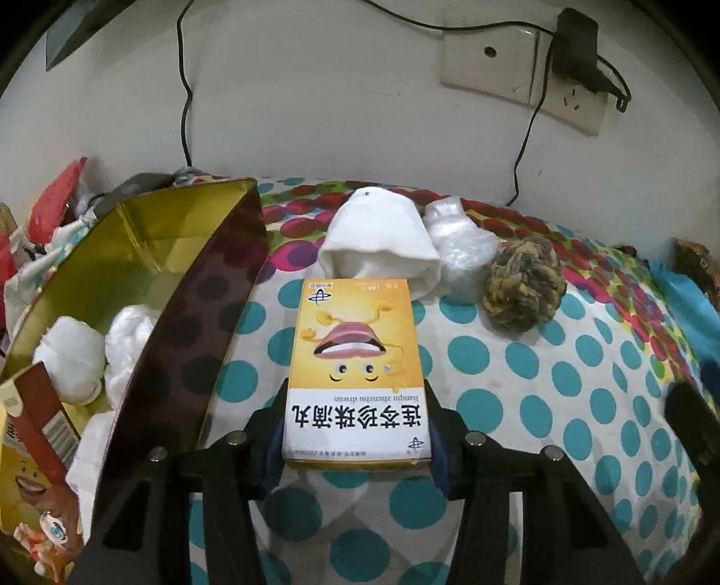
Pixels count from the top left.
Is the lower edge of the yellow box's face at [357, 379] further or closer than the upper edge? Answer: closer
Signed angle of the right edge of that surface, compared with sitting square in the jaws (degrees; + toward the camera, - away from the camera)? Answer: 1
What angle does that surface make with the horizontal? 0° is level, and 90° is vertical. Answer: 0 degrees
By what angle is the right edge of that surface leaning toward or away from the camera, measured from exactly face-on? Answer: 0 degrees
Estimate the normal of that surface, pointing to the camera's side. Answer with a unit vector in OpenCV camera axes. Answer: (0.00, -0.68, -0.73)
